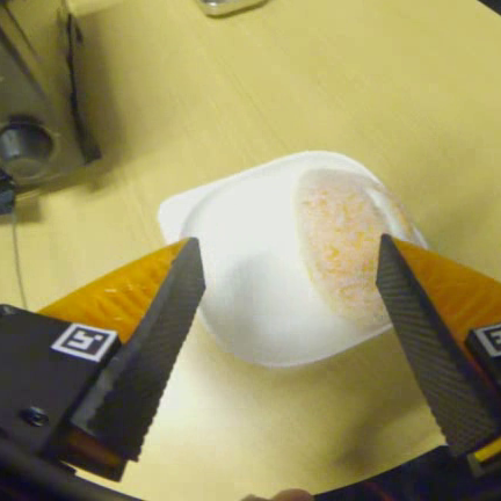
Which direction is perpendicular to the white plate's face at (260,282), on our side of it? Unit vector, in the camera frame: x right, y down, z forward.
x=-0.07, y=-0.24, z=-0.97
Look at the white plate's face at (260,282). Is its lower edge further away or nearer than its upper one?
nearer
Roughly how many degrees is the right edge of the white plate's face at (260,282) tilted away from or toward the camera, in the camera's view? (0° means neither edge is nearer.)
toward by 3 degrees
